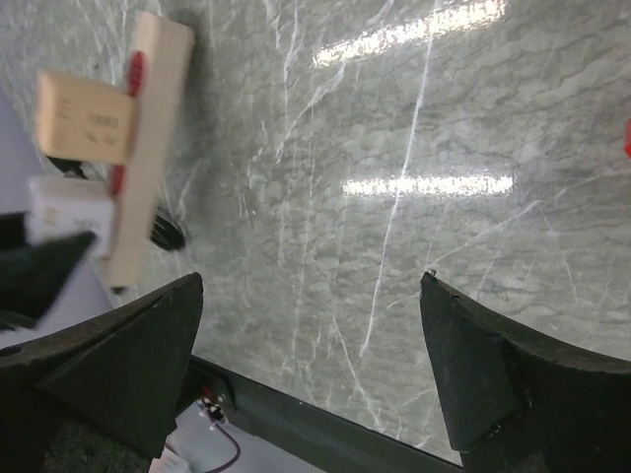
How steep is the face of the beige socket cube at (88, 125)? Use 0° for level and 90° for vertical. 75°
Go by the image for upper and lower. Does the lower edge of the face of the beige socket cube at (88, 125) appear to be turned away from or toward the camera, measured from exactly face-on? away
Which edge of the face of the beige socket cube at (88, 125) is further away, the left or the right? right
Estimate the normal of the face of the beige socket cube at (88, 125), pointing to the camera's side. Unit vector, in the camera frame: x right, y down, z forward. [0.62, 0.40, -0.67]
